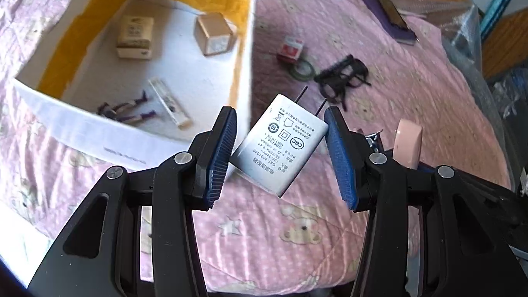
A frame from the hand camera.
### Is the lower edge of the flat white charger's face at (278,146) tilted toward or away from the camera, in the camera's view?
toward the camera

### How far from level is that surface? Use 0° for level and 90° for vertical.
25°

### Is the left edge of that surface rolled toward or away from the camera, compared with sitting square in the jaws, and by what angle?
1° away from the camera

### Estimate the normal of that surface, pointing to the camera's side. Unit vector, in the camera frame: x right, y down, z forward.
[-0.06, -0.18, -0.98]

